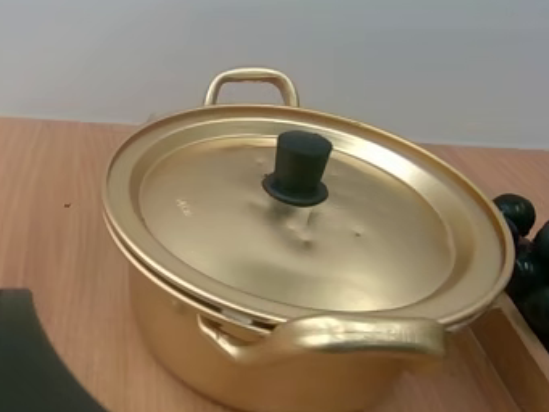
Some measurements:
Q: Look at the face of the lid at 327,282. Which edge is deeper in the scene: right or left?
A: Right
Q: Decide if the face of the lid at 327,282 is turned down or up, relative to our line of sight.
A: Up
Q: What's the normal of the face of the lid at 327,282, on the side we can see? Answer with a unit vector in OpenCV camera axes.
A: x=0.19, y=-0.81, z=-0.55
